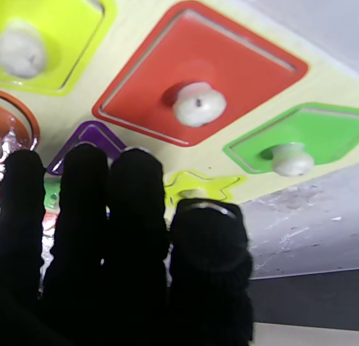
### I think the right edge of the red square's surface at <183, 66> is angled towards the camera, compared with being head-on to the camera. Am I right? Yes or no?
No

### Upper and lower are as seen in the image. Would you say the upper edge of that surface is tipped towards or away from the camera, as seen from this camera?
Towards the camera

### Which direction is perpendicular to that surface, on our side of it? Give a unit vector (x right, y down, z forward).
x=0.16, y=0.85, z=-0.49

